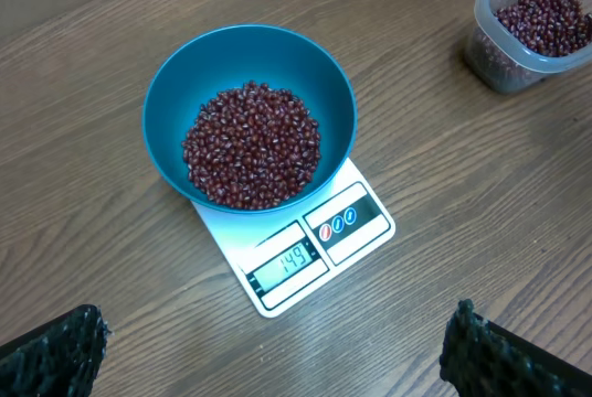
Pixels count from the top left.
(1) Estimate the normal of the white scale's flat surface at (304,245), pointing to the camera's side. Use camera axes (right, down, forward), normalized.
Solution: x=0.10, y=-0.23, z=-0.97
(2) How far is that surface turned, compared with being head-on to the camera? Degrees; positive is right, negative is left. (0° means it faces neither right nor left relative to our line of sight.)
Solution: 7
